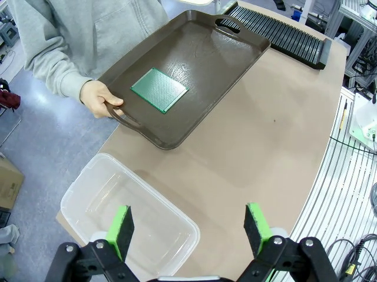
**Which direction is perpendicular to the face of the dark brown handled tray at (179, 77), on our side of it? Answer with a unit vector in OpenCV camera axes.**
[-0.13, -0.40, -0.91]

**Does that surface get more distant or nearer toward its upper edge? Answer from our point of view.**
More distant

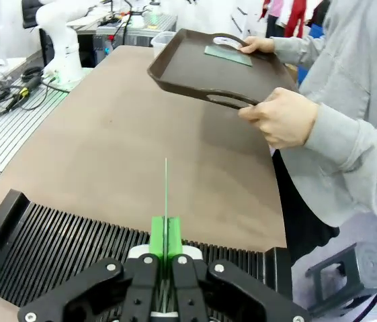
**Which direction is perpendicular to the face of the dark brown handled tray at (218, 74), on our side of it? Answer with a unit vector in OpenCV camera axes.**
[0.20, -0.68, -0.71]

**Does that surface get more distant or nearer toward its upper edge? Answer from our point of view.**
More distant

